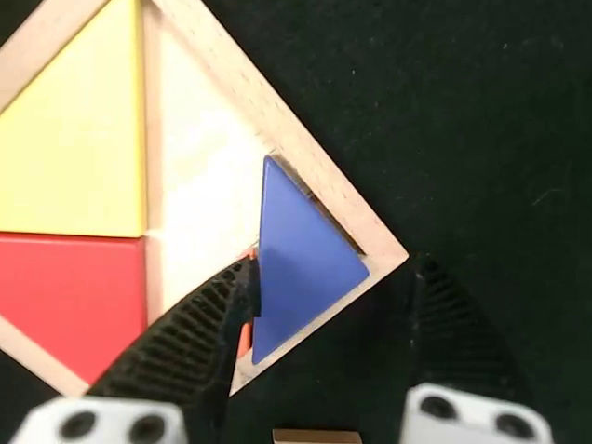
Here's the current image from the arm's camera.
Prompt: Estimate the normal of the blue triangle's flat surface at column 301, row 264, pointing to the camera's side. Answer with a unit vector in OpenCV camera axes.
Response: [0.02, 0.20, -0.98]

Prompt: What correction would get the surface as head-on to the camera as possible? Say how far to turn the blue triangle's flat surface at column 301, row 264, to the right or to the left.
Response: Turn it to the left by 2°.

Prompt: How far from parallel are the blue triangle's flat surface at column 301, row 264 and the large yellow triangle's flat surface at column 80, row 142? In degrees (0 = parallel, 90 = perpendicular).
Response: 10°.

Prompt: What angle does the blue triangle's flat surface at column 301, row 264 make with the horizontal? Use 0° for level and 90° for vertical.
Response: 9°.

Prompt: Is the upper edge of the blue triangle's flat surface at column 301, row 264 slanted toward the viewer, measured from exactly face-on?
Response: Yes.

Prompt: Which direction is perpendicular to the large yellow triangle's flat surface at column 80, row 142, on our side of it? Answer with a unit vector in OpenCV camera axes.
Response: [0.12, 0.33, -0.93]

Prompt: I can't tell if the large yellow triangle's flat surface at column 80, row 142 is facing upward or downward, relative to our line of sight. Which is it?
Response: Downward.

